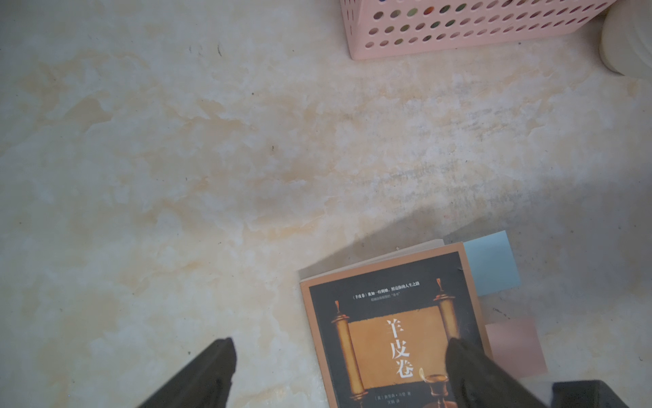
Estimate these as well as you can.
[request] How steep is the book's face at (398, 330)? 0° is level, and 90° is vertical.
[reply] 13 degrees
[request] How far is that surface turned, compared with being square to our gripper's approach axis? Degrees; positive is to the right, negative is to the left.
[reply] -7
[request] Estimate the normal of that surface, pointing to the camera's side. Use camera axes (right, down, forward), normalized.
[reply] x=-0.13, y=0.04, z=-0.99
